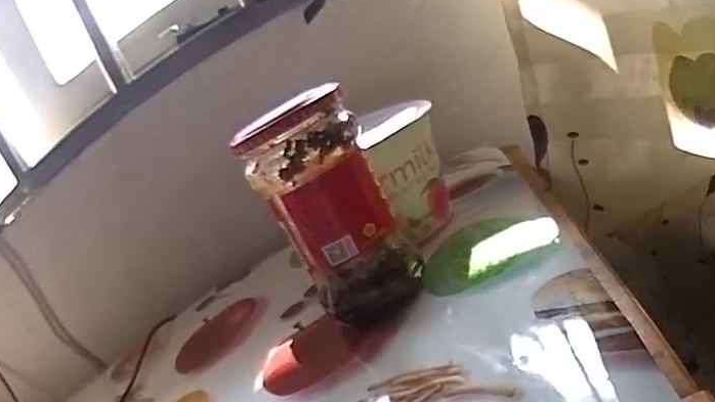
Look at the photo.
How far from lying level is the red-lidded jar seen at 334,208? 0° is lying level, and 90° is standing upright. 88°
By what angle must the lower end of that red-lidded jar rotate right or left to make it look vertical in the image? turn it left by 26°
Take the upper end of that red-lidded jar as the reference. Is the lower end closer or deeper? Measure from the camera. deeper
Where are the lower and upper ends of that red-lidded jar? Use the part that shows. 388,315 and 283,102
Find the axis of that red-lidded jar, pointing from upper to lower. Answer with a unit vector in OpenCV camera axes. x=0.43, y=0.86, z=0.26
